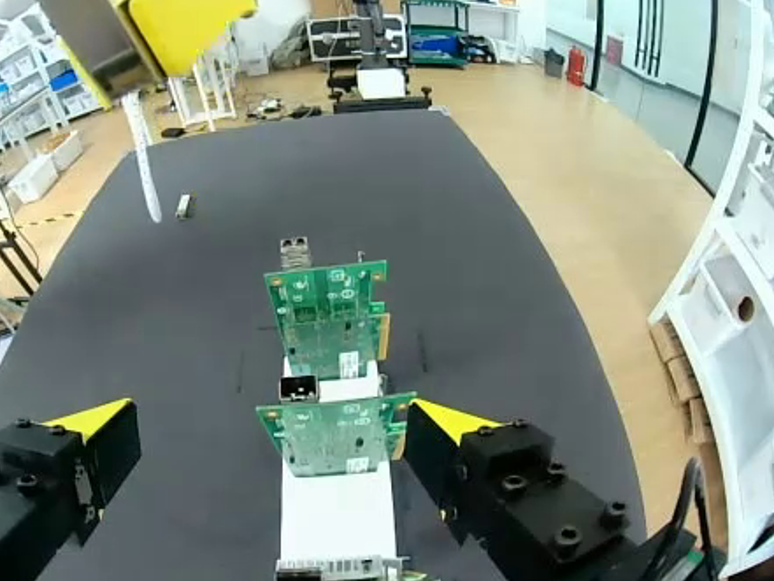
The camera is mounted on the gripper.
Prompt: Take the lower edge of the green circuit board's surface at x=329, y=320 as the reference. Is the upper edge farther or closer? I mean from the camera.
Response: closer

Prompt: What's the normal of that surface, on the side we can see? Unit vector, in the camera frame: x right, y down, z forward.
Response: [0.20, 0.73, -0.65]

